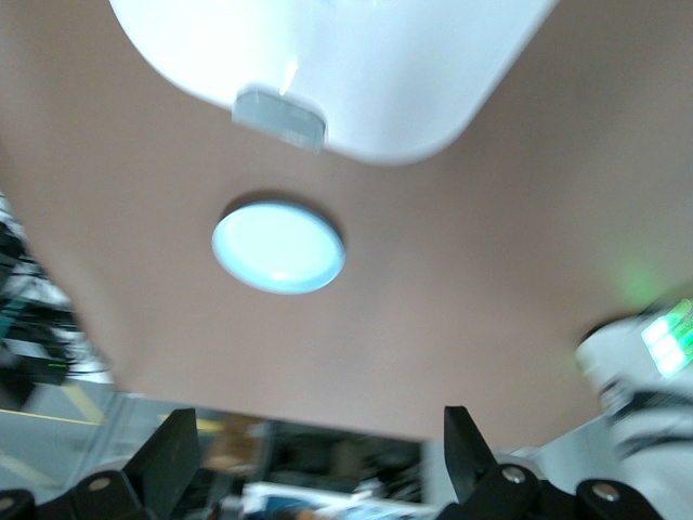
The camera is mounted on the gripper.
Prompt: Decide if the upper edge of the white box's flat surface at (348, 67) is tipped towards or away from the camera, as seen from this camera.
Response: towards the camera

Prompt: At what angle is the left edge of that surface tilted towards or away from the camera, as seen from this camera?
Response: 5 deg away from the camera

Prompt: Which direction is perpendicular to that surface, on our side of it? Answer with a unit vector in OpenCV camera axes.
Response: [-0.08, 0.76, -0.65]

